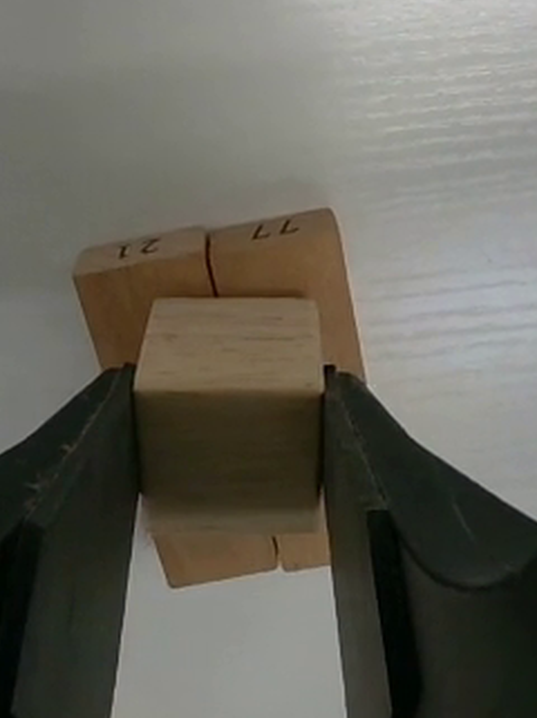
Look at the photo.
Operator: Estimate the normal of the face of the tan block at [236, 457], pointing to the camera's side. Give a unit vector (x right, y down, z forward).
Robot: x=-0.03, y=0.48, z=-0.88
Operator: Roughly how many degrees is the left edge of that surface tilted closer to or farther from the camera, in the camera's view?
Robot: 4° farther
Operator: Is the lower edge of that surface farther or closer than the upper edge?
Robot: farther
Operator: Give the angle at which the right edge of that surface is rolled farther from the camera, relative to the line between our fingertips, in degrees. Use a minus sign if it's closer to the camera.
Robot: -2
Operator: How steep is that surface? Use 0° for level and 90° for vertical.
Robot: 4°
